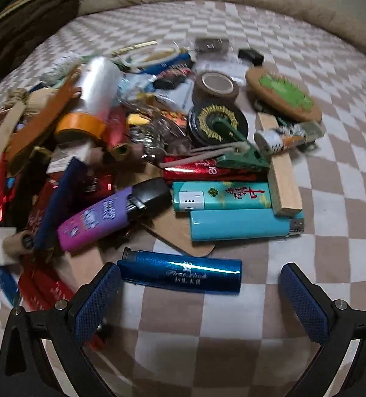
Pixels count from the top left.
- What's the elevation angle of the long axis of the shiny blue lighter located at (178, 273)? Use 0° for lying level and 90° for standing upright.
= 1°
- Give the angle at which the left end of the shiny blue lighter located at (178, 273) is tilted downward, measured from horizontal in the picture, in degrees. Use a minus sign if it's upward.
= -7
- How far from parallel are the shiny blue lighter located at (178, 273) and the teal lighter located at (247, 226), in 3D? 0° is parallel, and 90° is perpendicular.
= 7°
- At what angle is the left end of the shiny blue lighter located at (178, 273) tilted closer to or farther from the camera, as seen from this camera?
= 6° farther
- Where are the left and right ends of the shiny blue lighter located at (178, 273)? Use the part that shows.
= (116, 263) and (241, 279)
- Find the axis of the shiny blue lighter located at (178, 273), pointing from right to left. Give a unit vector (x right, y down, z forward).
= [-0.99, -0.09, 0.12]
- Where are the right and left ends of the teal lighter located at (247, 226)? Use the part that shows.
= (304, 226) and (189, 224)
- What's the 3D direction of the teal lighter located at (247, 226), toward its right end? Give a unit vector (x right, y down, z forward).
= [1.00, 0.03, -0.02]
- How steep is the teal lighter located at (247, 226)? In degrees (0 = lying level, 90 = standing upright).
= 3°
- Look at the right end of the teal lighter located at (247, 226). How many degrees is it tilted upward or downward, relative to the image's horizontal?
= 1° down
